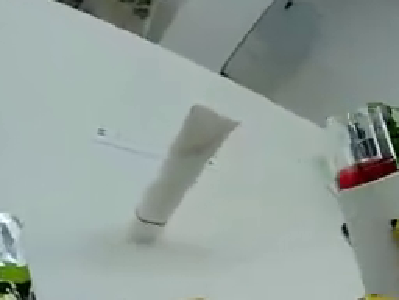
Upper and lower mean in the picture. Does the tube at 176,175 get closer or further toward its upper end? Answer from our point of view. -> closer
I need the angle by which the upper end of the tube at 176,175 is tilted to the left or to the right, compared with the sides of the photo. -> 31 degrees right
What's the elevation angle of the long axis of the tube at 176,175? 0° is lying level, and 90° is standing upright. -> 85 degrees
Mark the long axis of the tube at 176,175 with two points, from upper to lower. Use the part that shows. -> 217,109 and 137,242
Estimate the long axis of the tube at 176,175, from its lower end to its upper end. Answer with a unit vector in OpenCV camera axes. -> (0.50, -0.78, -0.37)
